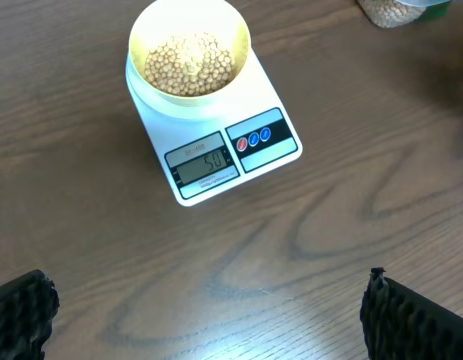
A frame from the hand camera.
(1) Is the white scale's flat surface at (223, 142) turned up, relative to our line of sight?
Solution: Yes
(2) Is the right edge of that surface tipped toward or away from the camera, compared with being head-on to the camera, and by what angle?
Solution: 6° away
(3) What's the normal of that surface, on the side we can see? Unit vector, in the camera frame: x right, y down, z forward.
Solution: (0.12, -0.15, -0.98)
